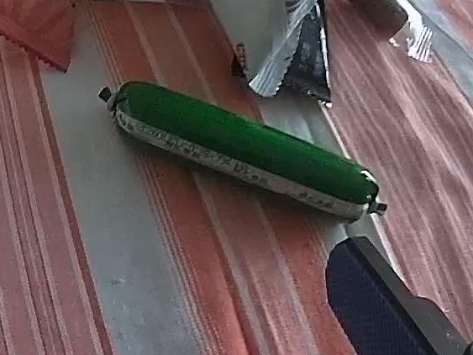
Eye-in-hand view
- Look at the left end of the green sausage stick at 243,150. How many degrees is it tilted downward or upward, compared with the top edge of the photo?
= Upward by 21°
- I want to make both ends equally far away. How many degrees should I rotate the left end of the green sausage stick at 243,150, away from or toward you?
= Turn it away from me by 5°
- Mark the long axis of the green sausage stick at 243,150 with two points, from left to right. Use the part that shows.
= 98,94 and 386,205
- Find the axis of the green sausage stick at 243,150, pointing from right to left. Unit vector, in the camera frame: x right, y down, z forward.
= [-0.93, -0.36, -0.09]
